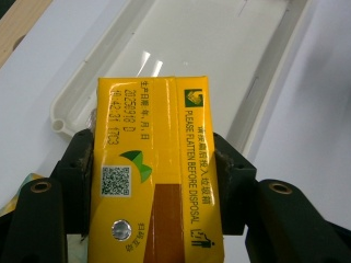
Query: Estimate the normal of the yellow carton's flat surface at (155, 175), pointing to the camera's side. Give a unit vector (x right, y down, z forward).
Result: [0.17, -0.34, -0.92]
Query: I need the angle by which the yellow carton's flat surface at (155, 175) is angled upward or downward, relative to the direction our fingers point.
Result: up by 37°
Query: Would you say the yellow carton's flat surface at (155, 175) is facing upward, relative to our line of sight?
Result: yes
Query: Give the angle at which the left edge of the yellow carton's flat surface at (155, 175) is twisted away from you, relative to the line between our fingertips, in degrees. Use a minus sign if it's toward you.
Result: 1
